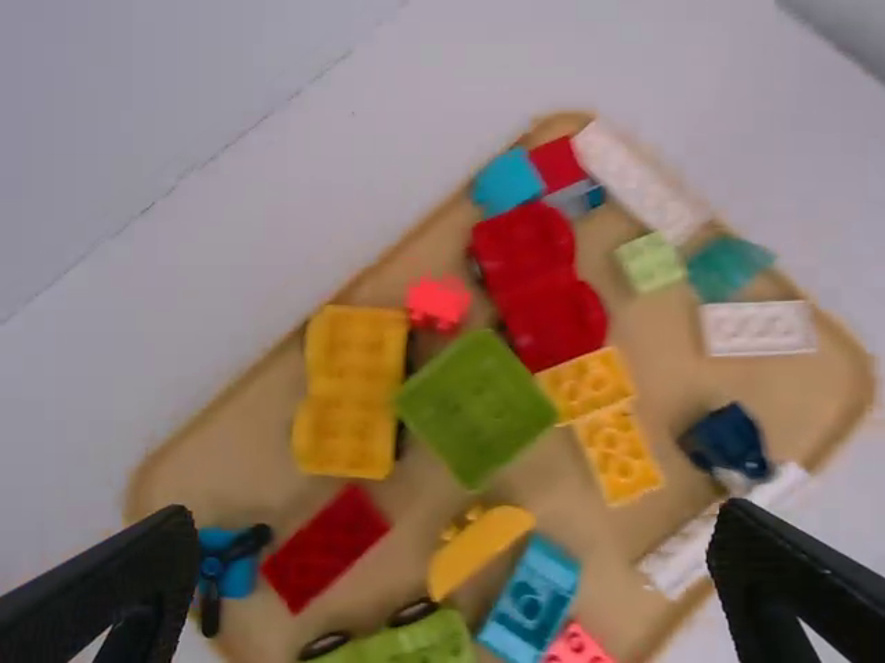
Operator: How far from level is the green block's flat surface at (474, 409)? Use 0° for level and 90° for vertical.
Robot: 2°
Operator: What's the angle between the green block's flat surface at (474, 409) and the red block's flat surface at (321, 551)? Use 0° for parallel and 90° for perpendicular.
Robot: 3°
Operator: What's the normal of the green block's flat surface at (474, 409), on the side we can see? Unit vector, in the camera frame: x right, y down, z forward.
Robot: (-0.05, -0.24, -0.97)
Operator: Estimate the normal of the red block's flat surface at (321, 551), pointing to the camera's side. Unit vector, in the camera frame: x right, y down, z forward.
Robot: (-0.02, -0.29, -0.96)
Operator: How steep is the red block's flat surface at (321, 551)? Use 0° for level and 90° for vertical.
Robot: 1°
